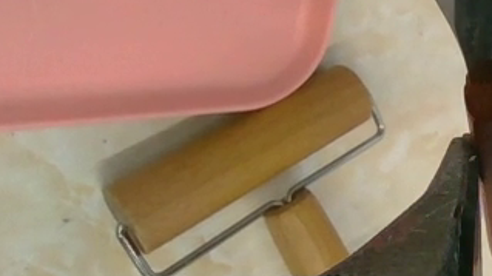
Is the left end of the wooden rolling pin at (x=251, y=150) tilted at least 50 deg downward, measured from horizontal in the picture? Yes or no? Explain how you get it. Ends: left (x=122, y=226); right (x=363, y=85)
Result: No.
